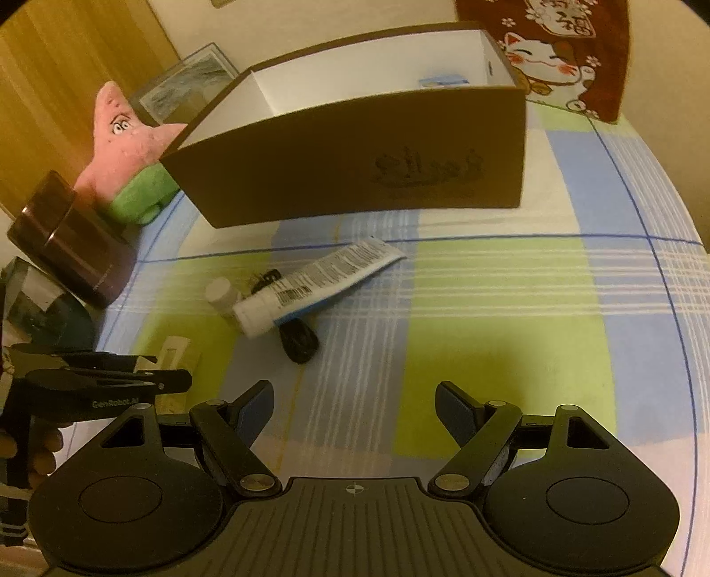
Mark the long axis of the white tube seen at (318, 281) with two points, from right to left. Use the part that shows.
(397, 239) and (240, 325)
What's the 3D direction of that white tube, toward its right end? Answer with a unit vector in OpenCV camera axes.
[0.74, -0.43, 0.51]
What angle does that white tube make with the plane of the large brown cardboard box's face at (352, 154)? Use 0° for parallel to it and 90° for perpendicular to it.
49°
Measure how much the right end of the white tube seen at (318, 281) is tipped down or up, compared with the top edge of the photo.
28° up
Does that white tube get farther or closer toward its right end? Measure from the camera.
farther
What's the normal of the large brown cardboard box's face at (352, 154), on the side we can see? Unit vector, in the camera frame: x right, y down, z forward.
[-0.17, 0.85, -0.49]
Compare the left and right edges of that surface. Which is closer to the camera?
right
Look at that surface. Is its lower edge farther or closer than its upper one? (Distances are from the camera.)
farther
